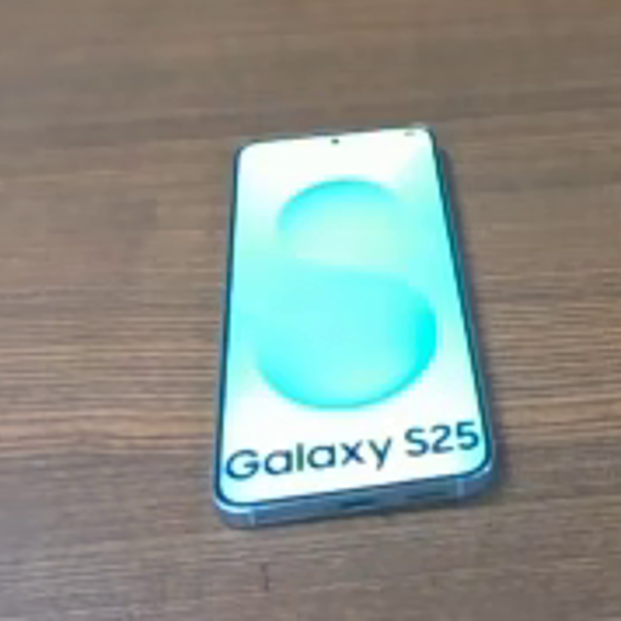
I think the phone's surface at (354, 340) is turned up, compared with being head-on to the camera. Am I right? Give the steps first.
Normal (right, down, forward): (-0.12, -0.70, -0.71)
Result: Yes

